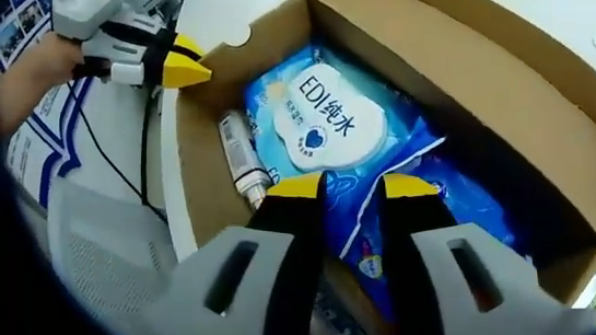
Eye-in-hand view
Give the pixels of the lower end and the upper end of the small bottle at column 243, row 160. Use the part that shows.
column 263, row 207 and column 226, row 112
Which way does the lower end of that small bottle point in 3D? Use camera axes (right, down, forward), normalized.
(0.43, 0.78, -0.44)
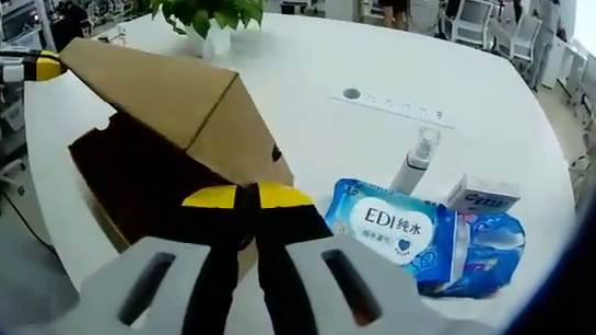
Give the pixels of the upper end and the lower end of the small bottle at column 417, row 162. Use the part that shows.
column 434, row 128 and column 397, row 193
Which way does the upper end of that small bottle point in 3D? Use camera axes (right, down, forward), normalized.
(0.17, -0.70, -0.69)
